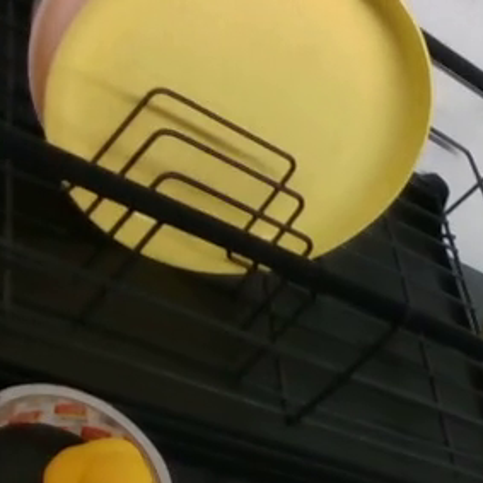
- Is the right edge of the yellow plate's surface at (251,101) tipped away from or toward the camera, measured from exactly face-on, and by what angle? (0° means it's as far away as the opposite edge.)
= away by 7°
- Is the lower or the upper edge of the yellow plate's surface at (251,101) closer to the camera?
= upper
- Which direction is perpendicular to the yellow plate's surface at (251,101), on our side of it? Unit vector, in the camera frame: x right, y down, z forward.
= [0.11, 0.56, -0.82]
